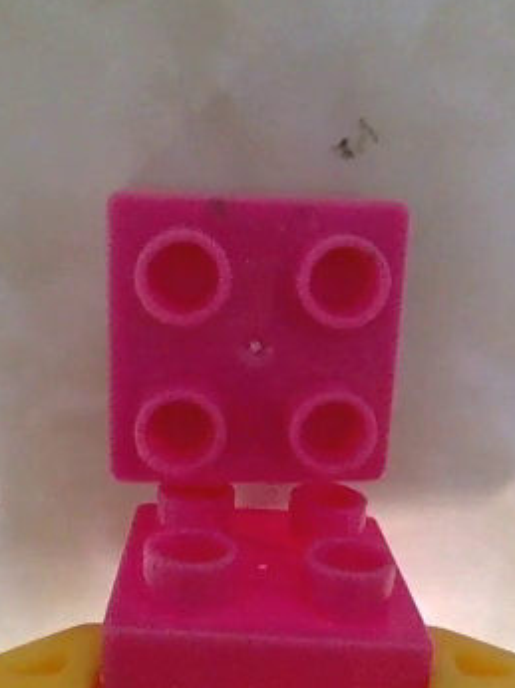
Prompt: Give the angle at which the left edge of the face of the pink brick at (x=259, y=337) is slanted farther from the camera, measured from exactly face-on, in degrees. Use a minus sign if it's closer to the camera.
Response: -4

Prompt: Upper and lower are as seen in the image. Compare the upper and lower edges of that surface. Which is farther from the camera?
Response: Lower

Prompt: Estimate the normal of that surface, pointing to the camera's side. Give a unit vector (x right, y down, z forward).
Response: (0.07, 0.18, -0.98)

